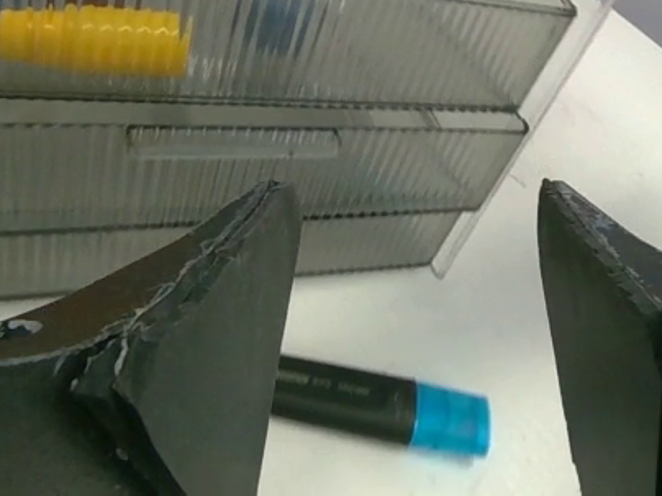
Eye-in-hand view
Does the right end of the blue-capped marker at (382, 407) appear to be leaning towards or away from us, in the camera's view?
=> Away
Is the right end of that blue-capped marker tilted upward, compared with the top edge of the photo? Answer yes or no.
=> No
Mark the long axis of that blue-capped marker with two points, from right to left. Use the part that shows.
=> (491, 430) and (273, 384)
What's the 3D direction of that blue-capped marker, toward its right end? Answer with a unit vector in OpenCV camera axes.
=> x=0.97, y=0.25, z=0.07
